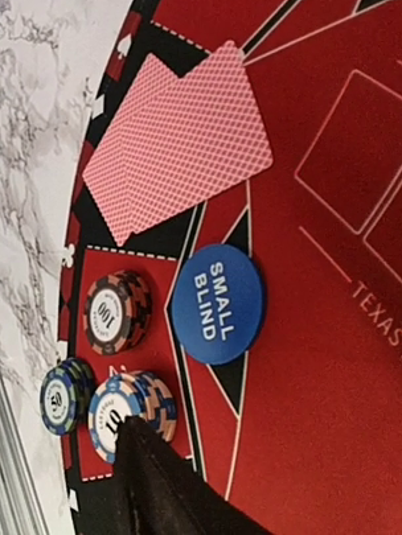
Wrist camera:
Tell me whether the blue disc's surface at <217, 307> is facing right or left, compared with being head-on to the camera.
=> left
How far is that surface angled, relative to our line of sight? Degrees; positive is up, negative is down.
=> 2
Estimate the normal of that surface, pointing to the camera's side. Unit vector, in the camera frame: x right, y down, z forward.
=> (-0.65, -0.08, -0.76)
